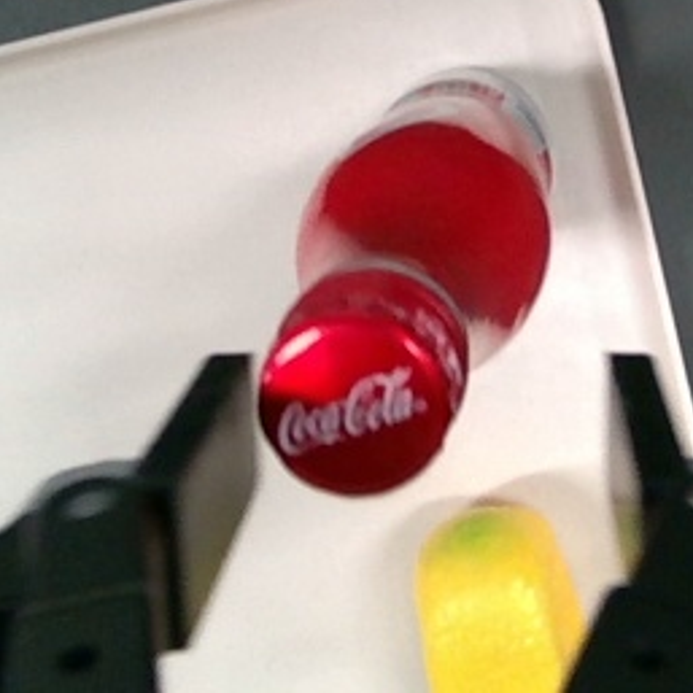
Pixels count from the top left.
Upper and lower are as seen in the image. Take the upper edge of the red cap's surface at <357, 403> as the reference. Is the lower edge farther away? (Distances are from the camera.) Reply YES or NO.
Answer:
YES
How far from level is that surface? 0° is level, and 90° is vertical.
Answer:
4°.
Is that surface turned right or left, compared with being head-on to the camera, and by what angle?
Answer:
Left by 5°.
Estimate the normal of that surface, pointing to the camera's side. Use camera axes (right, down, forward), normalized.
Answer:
(-0.09, 0.31, -0.95)
